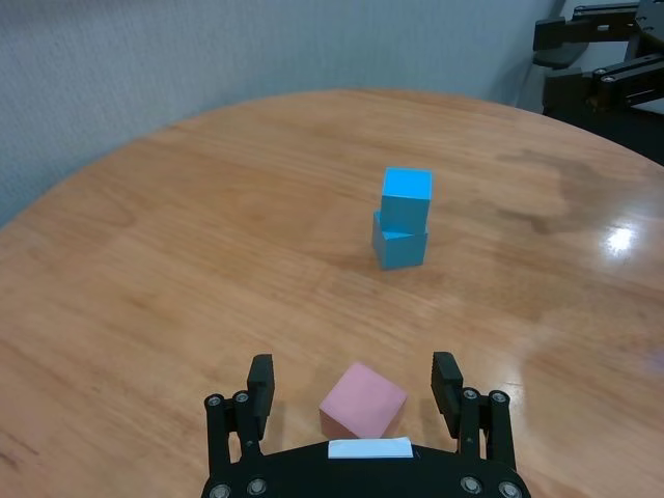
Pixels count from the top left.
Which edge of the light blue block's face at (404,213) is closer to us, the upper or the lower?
upper

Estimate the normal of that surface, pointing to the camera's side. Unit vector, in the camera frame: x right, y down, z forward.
[-0.17, 0.70, -0.70]

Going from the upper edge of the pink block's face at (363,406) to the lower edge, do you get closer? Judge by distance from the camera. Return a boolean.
true

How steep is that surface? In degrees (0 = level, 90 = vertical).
0°

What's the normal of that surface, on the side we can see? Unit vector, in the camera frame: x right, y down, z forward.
[-0.03, -0.72, -0.69]

